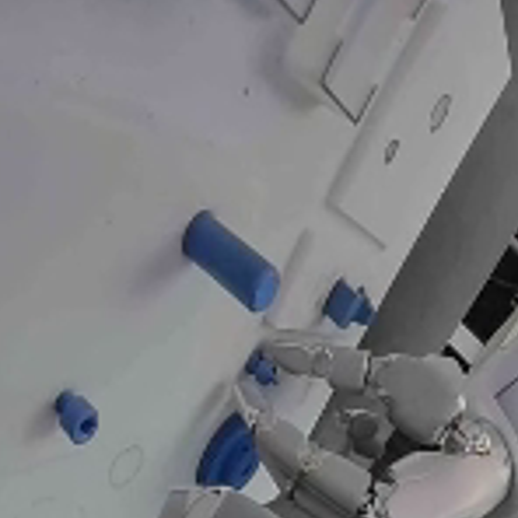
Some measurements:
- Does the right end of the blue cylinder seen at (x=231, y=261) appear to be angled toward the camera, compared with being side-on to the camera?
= yes
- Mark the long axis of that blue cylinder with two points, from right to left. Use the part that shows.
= (x=271, y=297) and (x=189, y=226)
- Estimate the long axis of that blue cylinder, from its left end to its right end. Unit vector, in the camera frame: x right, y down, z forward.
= x=0.71, y=0.50, z=-0.49
